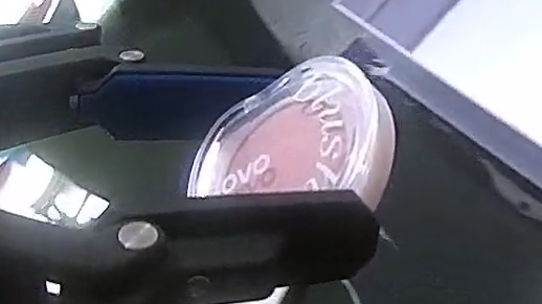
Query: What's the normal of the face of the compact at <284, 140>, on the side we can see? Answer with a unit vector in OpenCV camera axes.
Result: x=-0.66, y=-0.43, z=-0.61
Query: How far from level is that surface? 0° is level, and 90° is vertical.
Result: 2 degrees
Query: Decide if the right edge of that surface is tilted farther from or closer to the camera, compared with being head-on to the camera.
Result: closer
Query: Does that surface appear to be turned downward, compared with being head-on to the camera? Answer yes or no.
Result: no
